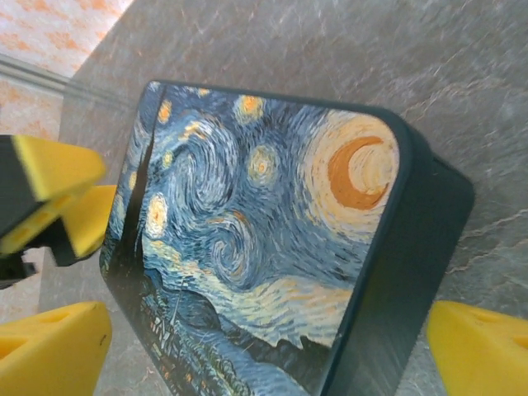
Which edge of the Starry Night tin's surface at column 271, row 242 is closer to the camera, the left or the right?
The right edge
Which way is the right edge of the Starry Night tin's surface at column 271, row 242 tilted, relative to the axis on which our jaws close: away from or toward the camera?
Toward the camera
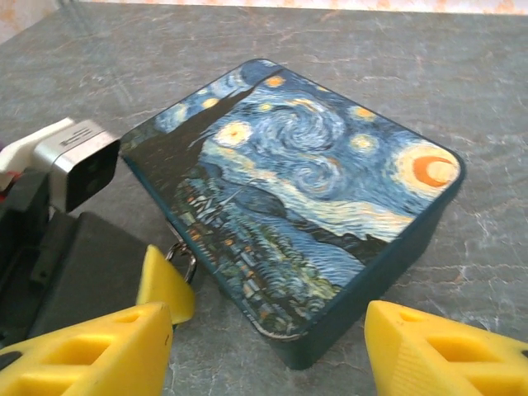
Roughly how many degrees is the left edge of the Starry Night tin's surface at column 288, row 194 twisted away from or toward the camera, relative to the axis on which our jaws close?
Away from the camera by 10 degrees
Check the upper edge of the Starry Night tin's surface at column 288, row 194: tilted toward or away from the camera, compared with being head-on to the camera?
Away from the camera
